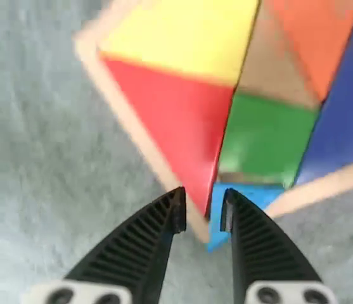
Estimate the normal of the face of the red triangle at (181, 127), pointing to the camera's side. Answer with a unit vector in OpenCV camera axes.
[-0.45, 0.34, -0.83]

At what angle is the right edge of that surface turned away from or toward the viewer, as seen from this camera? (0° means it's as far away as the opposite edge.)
27° toward the viewer

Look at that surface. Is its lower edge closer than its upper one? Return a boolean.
False

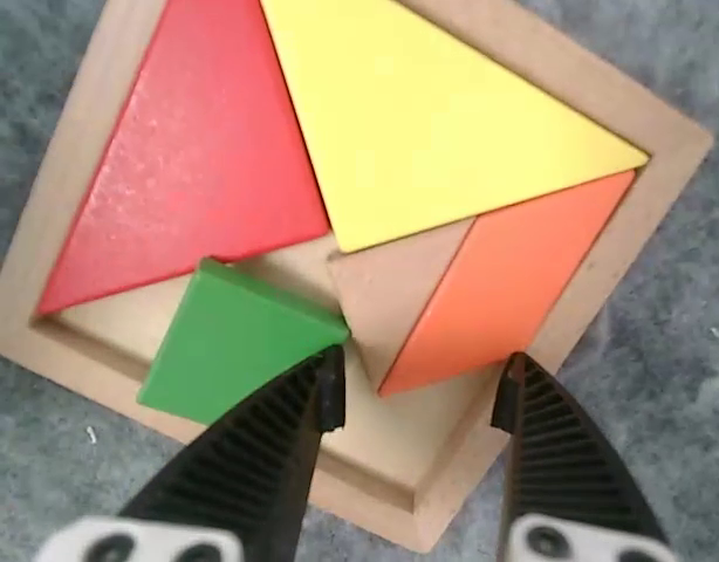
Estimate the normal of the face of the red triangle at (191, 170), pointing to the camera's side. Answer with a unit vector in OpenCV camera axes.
[-0.04, 0.26, -0.97]

